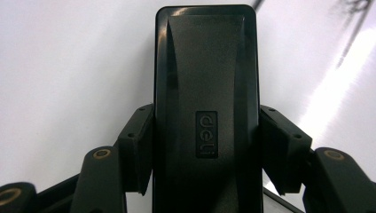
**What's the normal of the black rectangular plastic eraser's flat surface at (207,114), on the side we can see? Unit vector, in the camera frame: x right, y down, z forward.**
(-0.03, -0.10, -0.99)

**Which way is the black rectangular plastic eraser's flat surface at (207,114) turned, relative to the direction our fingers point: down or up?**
up

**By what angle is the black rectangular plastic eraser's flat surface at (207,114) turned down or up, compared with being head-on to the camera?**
up by 3 degrees

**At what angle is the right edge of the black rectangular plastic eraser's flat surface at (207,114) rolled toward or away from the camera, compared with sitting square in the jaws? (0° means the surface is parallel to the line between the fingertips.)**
toward the camera by 2 degrees

